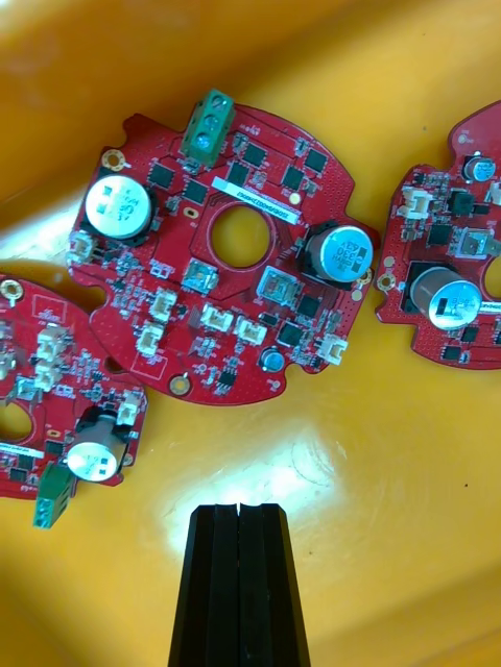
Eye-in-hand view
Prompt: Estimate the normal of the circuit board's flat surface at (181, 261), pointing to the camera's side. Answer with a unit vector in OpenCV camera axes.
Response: x=0.16, y=0.19, z=-0.97

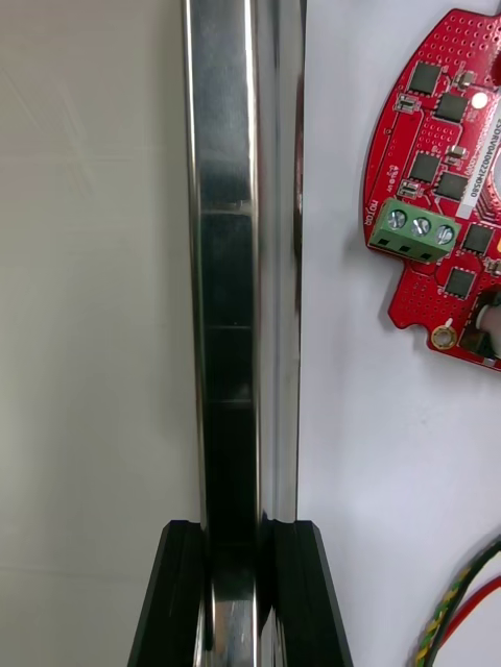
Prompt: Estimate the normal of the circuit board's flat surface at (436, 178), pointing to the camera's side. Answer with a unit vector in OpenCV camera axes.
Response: x=-0.04, y=0.21, z=-0.98

